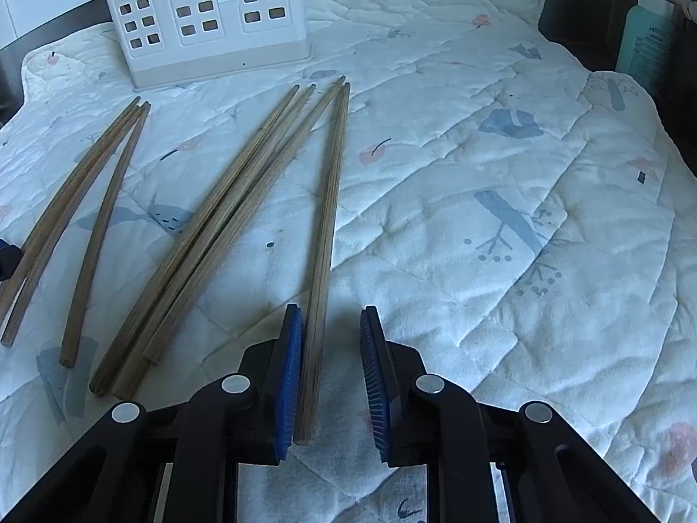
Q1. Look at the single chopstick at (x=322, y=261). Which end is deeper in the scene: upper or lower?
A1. upper

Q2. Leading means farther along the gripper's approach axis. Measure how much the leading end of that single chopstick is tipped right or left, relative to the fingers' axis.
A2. right by 5 degrees

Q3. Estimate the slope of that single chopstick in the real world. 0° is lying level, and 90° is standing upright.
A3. 0 degrees

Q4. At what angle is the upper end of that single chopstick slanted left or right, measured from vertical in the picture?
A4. right by 6 degrees

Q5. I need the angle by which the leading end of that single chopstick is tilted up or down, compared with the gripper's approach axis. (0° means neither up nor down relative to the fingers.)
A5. up by 32 degrees

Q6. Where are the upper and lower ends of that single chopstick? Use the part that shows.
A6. (x=342, y=76) and (x=301, y=445)

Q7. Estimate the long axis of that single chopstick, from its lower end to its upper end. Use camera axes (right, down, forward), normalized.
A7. [0.04, -0.79, 0.61]

